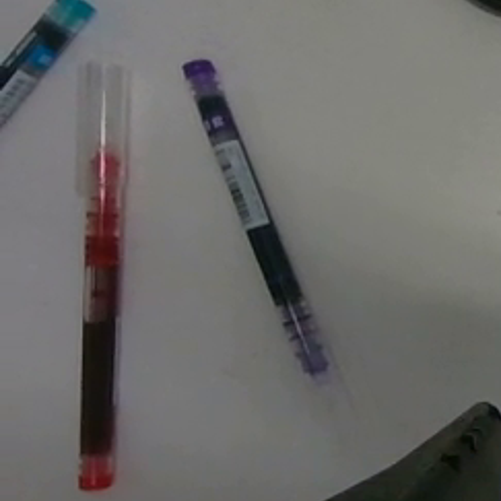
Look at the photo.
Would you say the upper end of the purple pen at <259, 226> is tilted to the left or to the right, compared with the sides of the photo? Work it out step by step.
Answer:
Ends: upper <194, 61>; lower <320, 377>
Result: to the left
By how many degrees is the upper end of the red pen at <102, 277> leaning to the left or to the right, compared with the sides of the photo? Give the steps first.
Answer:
Ends: upper <107, 64>; lower <97, 489>
Result: 1 degree to the right
